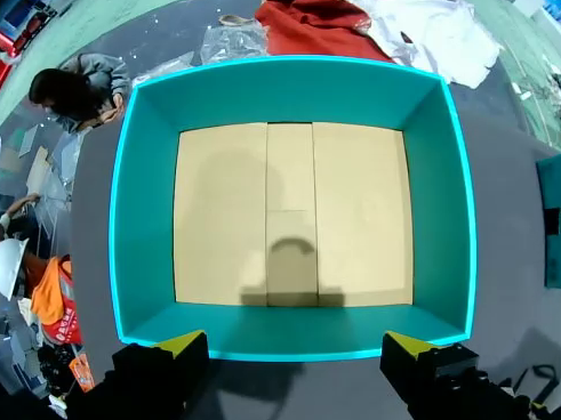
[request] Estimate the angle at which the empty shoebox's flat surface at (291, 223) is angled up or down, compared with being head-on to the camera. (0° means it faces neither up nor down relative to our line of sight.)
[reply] up by 6 degrees
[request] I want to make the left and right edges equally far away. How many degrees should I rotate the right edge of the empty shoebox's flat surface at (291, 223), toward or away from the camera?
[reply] turn it away from the camera by 1 degree
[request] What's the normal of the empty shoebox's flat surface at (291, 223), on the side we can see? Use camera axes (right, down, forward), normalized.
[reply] (-0.07, -0.16, -0.98)
